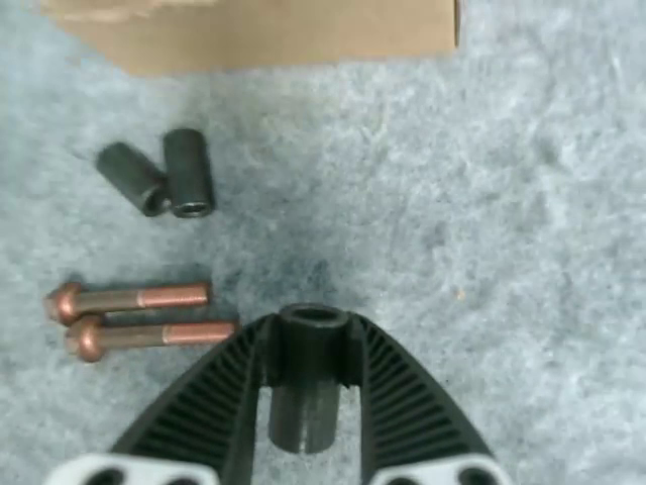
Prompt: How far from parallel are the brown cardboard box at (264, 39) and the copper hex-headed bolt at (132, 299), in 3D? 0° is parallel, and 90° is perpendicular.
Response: 9°.

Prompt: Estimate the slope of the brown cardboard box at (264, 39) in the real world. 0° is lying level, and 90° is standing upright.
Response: 8°.

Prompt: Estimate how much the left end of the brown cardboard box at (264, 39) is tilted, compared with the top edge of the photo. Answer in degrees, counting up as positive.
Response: -1

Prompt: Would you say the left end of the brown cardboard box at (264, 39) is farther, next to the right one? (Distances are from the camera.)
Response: Yep.

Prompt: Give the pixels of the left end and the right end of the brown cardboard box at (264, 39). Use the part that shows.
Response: (51, 43) and (457, 37)

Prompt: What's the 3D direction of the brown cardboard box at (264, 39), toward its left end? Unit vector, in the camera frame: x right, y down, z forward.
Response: (-0.98, -0.06, 0.18)

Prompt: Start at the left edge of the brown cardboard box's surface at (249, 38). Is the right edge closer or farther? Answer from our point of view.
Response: Closer.

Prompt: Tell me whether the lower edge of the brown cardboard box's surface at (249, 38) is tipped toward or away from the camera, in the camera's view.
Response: Away.

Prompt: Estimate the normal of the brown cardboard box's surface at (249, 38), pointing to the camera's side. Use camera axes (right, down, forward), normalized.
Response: (-0.07, 0.99, -0.08)

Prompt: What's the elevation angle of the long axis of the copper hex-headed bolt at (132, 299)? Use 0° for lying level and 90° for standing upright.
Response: 4°.

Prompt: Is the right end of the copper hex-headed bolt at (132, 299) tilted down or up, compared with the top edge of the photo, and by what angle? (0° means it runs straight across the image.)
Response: 4° up.

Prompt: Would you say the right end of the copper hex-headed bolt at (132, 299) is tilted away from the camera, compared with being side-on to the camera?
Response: Nope.

